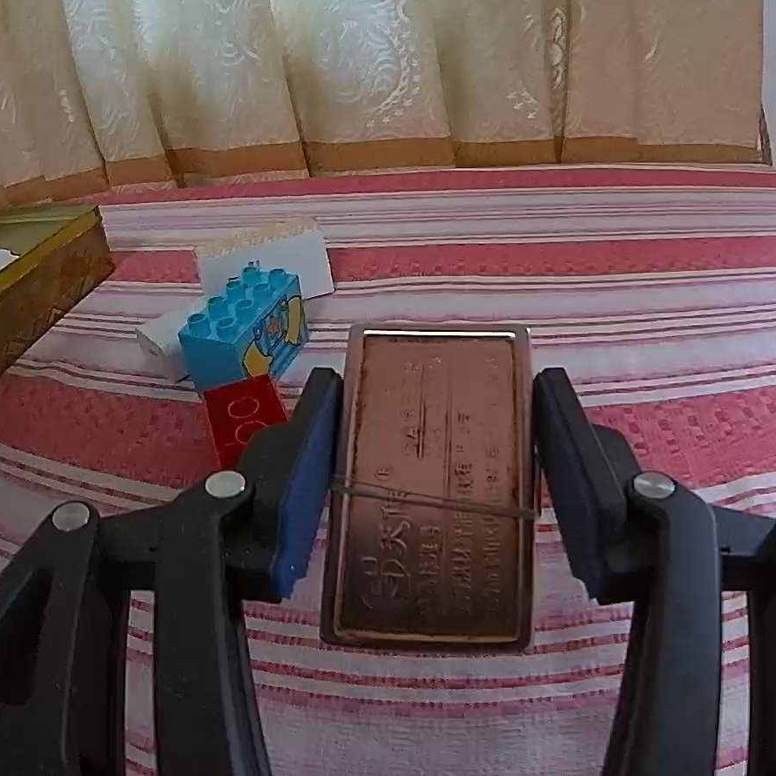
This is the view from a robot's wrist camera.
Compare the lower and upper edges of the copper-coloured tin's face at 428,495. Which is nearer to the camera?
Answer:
the lower edge
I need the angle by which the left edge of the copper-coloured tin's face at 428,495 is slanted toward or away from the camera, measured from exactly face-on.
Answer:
3 degrees away from the camera
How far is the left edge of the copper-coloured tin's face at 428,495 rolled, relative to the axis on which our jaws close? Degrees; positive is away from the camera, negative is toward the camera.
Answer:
2
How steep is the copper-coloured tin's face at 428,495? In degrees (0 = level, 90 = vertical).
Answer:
26 degrees
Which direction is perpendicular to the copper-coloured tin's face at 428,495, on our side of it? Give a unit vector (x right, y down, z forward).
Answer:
x=-0.11, y=-0.41, z=-0.90
